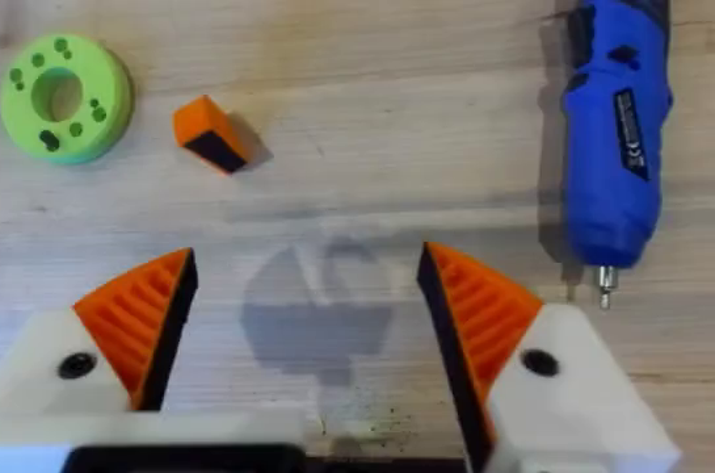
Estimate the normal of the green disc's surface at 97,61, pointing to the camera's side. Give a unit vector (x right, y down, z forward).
(-0.01, -0.04, -1.00)
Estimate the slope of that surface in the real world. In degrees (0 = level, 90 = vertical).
0°
